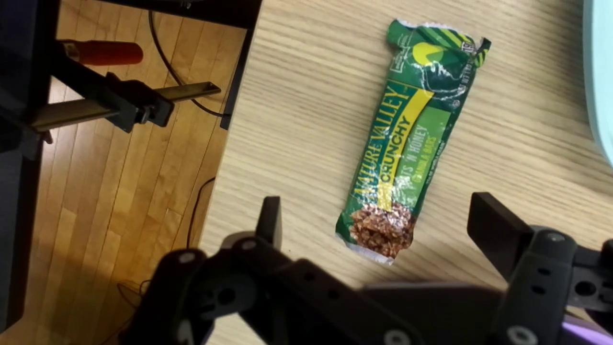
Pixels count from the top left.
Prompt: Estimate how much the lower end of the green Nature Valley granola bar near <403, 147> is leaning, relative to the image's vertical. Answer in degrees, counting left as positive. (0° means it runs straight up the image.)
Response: 19

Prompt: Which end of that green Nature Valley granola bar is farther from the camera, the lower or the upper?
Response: the lower end

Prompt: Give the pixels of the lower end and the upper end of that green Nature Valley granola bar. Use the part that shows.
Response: <366, 256> and <444, 26>

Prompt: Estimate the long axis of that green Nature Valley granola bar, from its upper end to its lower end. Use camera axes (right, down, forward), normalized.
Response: [-0.22, 0.91, 0.35]

